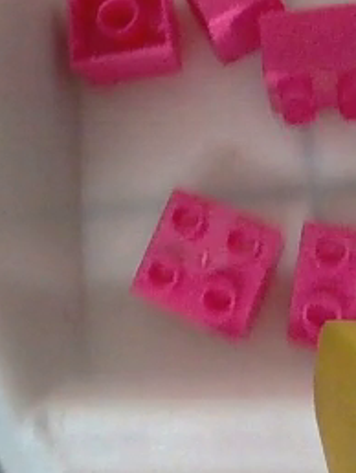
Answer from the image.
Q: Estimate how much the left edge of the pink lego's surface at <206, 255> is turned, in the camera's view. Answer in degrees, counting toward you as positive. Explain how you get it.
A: Normal (right, down, forward): [-0.17, -0.21, -0.96]
Result: -8
